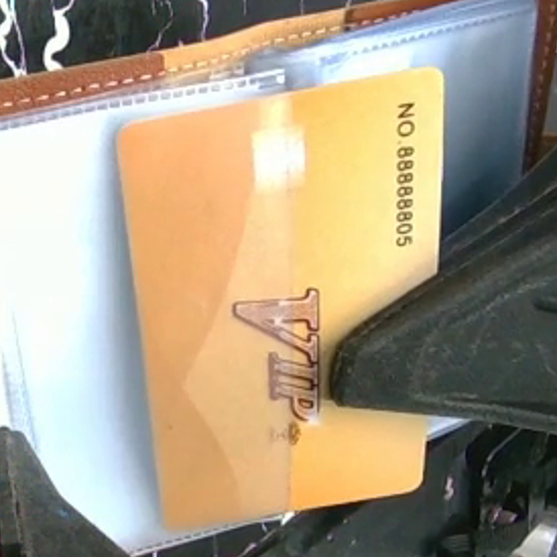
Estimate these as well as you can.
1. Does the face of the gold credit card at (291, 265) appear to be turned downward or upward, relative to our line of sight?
Down.
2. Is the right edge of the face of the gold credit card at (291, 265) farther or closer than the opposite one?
Farther.
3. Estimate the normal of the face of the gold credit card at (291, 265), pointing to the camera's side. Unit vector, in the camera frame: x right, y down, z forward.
(0.27, 0.30, -0.91)
